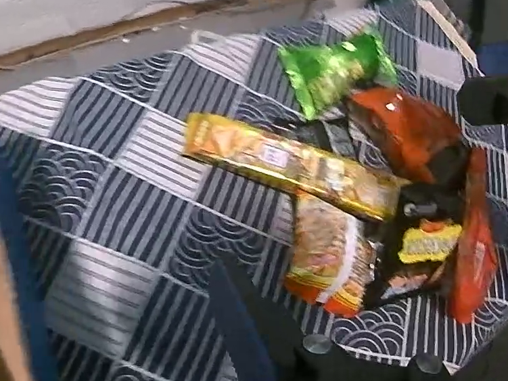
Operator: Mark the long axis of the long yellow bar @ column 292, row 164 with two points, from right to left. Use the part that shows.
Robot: column 398, row 203 and column 183, row 128
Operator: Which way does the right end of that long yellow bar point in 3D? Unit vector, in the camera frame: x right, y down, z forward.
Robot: [0.94, 0.33, 0.00]
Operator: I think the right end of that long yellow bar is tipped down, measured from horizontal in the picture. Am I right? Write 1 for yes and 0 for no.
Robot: 1
